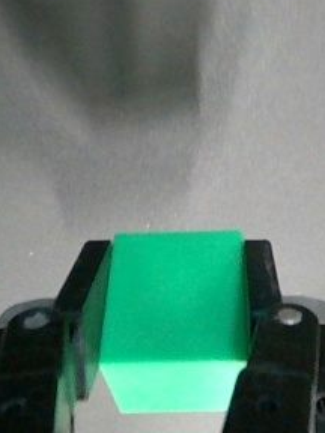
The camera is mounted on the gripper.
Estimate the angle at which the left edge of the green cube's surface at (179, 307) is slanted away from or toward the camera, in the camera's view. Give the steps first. Normal (right, down, forward): x=-0.14, y=-0.58, z=-0.80
Result: away from the camera by 8 degrees
